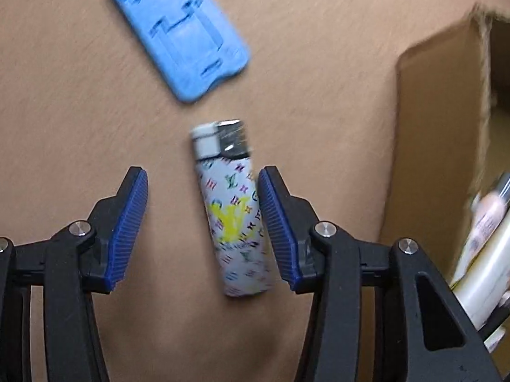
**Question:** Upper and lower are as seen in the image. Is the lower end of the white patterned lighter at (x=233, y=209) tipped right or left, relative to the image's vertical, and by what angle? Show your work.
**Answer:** Ends: lower (x=249, y=295); upper (x=216, y=122)
Result: 11 deg right

